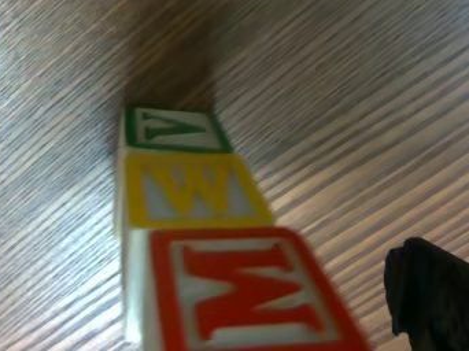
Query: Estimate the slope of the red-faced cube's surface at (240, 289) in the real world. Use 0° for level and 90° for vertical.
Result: 90 degrees
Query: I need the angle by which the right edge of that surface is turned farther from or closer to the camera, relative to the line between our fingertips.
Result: 3 degrees farther
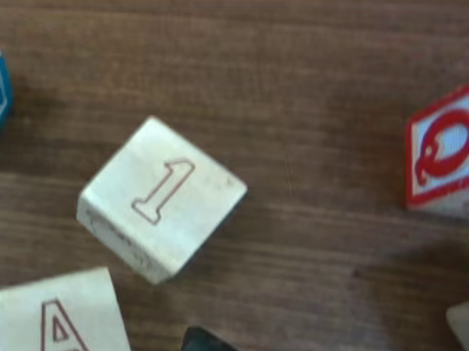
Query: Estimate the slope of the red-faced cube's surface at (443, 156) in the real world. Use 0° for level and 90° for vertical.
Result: 90 degrees
